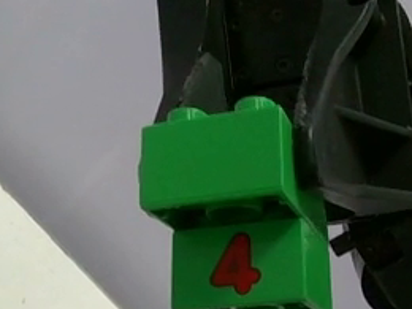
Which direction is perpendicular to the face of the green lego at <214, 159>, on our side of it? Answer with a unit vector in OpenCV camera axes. x=-0.37, y=-0.28, z=-0.89
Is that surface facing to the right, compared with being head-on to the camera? no
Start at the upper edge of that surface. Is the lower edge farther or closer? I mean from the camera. closer
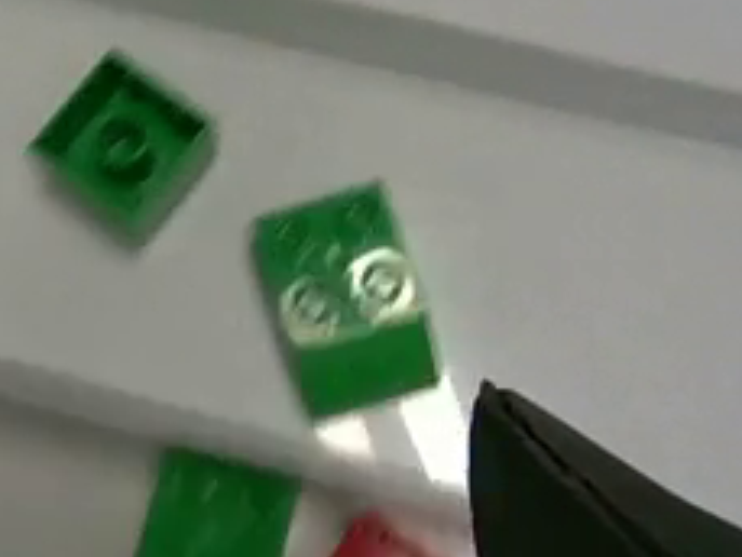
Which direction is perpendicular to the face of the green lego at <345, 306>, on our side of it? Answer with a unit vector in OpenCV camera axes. x=0.06, y=-0.29, z=-0.95
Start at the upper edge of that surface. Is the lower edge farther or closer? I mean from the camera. closer
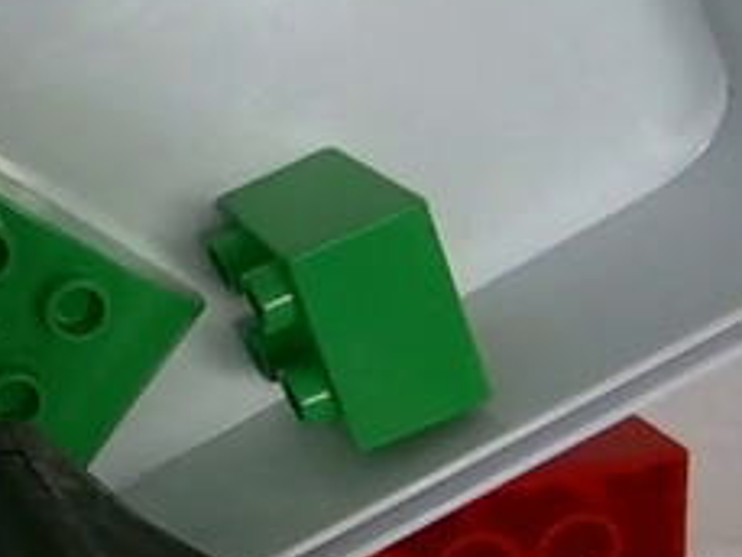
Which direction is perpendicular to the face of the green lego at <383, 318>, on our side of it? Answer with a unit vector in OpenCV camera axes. x=0.37, y=0.30, z=-0.88
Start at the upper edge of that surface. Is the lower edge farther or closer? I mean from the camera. farther
